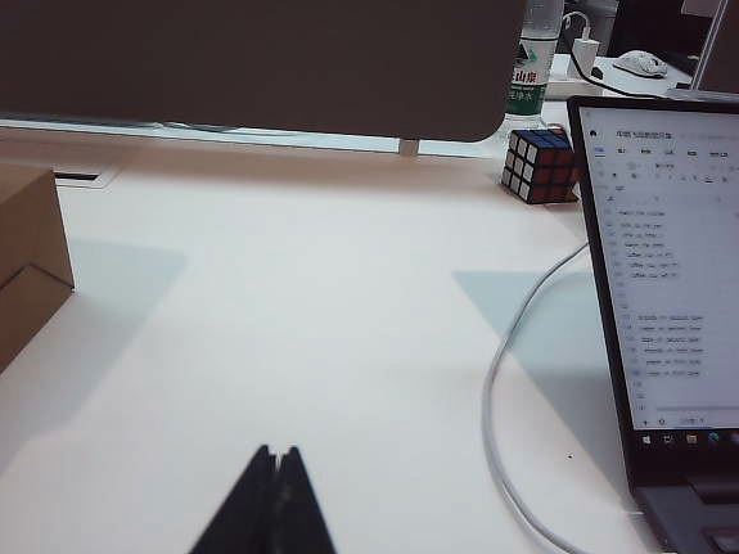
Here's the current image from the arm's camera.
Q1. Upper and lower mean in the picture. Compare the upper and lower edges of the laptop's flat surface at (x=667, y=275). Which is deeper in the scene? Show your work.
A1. Normal (right, down, forward): [0.14, -0.25, -0.96]
Result: Upper.

